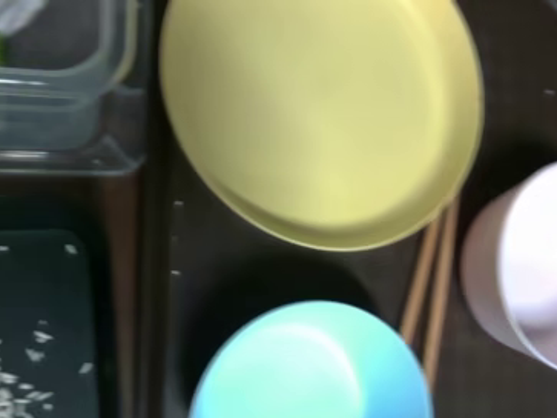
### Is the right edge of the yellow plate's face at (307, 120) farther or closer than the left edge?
farther

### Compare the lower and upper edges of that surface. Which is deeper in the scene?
the upper edge

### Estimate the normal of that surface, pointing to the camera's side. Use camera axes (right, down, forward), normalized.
(0.32, -0.15, -0.93)

